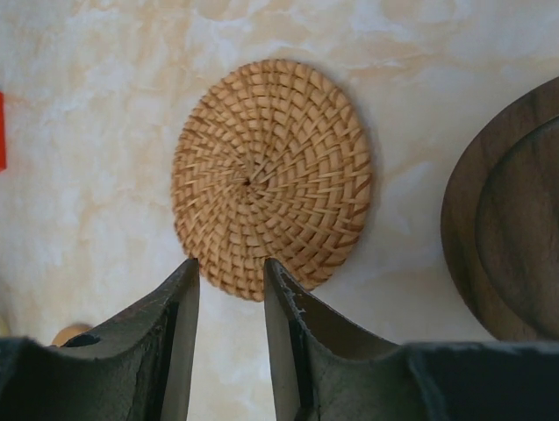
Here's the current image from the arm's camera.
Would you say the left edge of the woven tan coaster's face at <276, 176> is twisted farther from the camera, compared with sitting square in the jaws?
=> yep
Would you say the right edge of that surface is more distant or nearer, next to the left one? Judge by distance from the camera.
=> nearer
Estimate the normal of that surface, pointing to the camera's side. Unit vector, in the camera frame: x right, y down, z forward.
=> [-0.52, -0.01, -0.85]
